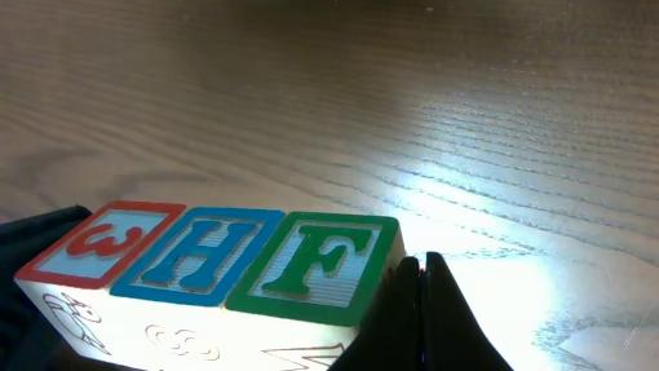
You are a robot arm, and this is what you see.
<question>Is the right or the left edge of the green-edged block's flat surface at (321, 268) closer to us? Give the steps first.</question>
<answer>Normal (right, down, forward): [-0.21, -0.78, -0.59]
Result: the right edge</answer>
